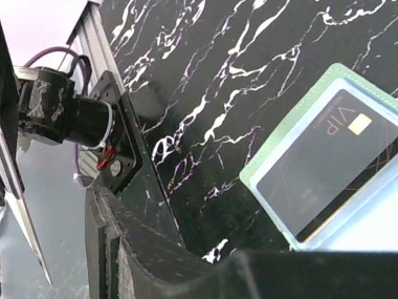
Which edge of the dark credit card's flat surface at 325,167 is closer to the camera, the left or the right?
the right edge
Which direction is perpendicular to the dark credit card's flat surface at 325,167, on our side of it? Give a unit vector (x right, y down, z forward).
x=-0.75, y=-0.24, z=-0.62
